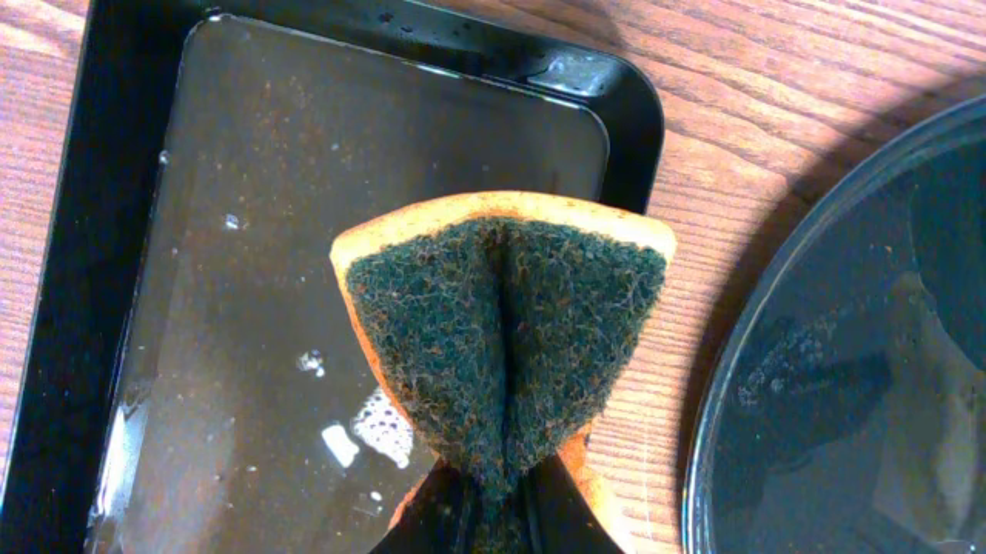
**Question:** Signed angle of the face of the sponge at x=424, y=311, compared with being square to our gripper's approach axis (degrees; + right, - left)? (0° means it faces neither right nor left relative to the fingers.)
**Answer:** 4

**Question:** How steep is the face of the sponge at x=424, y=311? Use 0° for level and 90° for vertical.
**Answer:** 8°.

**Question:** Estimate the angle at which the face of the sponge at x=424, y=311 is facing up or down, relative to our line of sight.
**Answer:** 0°.

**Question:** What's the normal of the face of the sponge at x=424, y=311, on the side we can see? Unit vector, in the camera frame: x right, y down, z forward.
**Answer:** [0.06, -0.07, -1.00]

